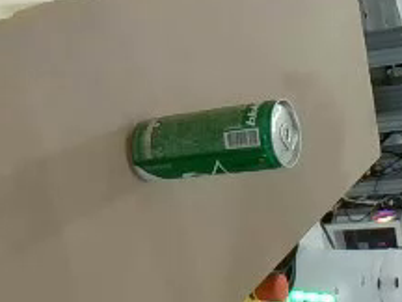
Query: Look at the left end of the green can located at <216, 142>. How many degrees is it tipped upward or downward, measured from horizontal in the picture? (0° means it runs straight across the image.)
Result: downward by 9 deg
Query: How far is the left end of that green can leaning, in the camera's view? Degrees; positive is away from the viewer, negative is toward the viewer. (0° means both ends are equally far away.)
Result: 33
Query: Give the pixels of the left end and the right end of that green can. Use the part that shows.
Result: <132, 156> and <300, 129>
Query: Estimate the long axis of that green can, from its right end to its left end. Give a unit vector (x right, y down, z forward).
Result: (-0.82, 0.13, 0.55)
